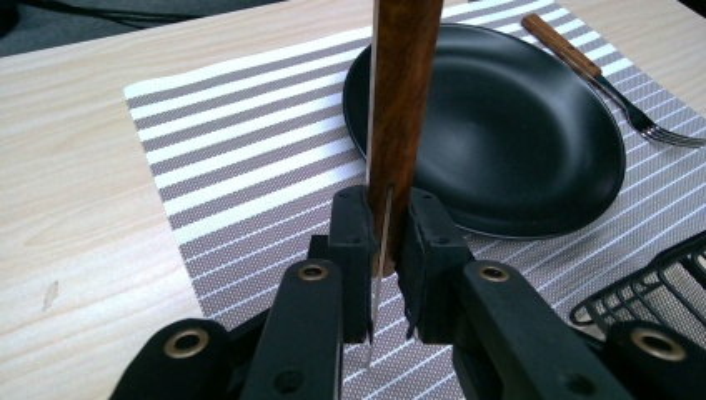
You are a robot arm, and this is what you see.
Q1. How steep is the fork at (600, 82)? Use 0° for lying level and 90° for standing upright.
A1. 2 deg.

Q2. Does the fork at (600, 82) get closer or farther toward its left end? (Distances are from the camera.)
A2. Farther.

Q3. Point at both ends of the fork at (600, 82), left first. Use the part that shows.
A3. (526, 15) and (683, 157)

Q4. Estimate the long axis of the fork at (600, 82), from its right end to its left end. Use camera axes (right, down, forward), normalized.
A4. x=-0.48, y=-0.79, z=0.37

